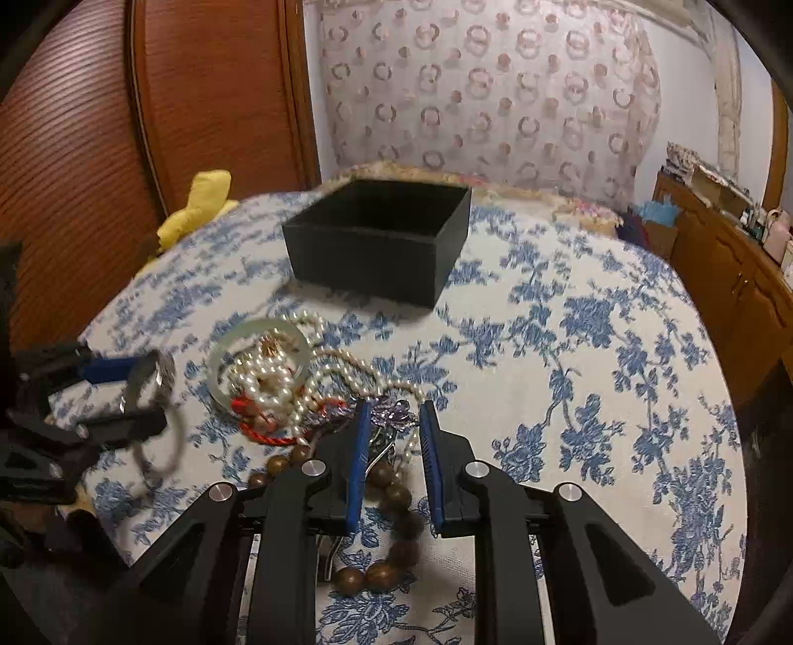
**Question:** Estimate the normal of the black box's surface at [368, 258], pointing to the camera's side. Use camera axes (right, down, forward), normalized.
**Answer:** [-0.38, 0.66, -0.65]

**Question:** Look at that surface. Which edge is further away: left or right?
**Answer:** the left edge

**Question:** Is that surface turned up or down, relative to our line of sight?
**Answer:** down

